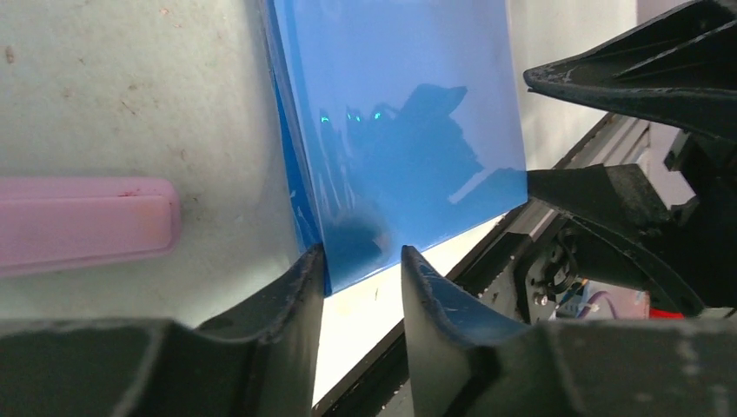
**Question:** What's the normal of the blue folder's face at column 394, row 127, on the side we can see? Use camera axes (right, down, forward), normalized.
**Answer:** (0.62, 0.01, -0.78)

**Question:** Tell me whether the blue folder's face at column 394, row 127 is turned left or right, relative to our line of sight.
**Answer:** right

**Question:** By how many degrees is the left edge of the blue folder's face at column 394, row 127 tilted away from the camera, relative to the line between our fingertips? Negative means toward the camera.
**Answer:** -39

